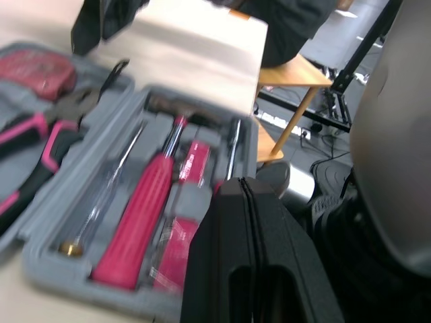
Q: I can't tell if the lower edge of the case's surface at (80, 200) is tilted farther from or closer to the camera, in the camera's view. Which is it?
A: closer
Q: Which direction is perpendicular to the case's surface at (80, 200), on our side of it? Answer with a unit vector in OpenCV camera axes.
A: (0.28, -0.68, -0.68)
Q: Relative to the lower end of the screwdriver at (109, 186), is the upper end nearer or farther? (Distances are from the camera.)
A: farther
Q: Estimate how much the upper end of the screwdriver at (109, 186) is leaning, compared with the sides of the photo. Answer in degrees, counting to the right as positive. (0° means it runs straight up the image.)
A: 27
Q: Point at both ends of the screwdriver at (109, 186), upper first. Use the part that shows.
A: (142, 122) and (73, 258)
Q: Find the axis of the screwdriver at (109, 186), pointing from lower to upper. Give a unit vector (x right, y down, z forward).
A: (0.09, -0.67, 0.73)
